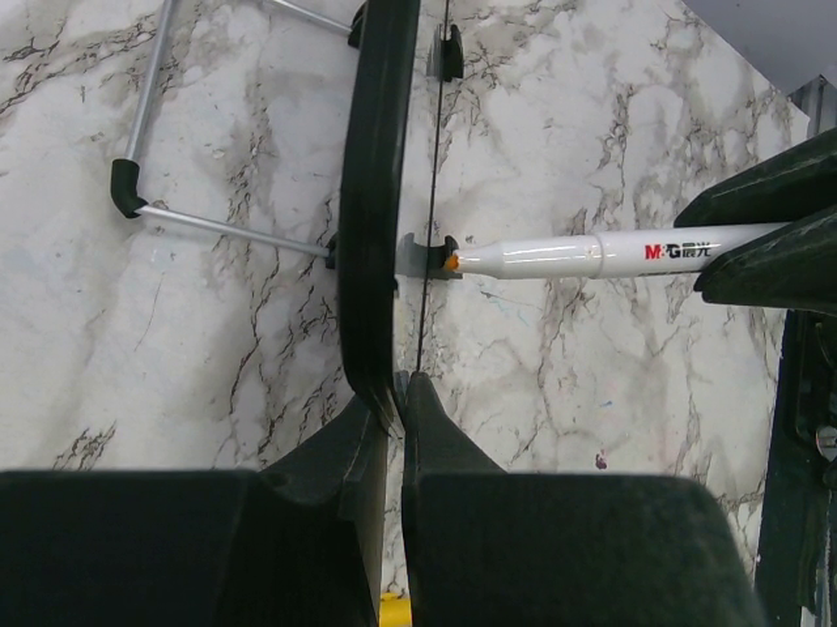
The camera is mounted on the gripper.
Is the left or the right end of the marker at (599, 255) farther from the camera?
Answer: right
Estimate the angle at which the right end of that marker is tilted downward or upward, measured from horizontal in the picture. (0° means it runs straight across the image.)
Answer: up by 4°
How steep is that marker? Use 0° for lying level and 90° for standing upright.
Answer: 18°
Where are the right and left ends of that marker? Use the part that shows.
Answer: (785, 241) and (445, 266)
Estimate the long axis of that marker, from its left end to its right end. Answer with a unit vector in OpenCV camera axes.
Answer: x=0.99, y=-0.09, z=0.12
